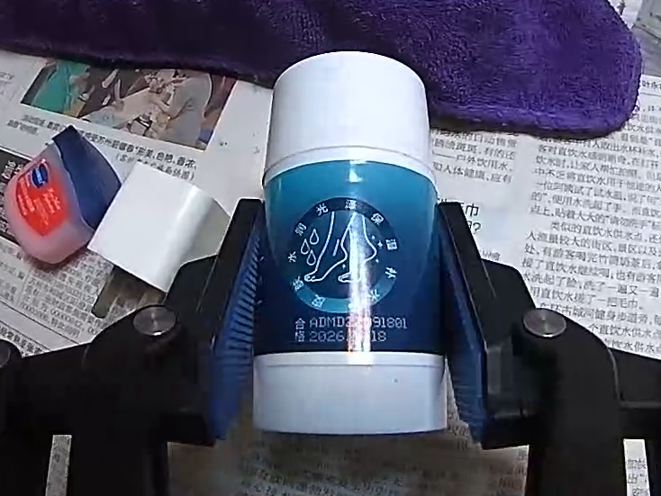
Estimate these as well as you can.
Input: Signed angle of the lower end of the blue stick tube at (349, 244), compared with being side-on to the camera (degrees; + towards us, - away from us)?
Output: 18
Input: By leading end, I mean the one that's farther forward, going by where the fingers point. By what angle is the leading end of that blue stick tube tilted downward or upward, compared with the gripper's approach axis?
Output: Up by 42 deg
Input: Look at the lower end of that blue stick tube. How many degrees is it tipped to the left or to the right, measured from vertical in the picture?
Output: 0 deg
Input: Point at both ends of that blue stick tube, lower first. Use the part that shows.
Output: (349, 433) and (348, 52)
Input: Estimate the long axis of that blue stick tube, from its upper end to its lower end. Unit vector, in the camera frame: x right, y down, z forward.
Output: (-0.01, 0.96, -0.26)
